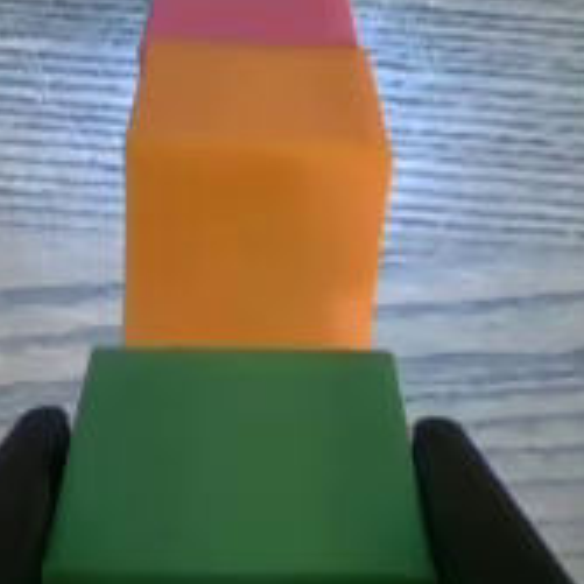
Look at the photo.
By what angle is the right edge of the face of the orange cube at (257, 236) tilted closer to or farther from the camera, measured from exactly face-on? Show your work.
Normal (right, down, forward): (-0.01, 0.47, -0.88)
Result: closer by 2°
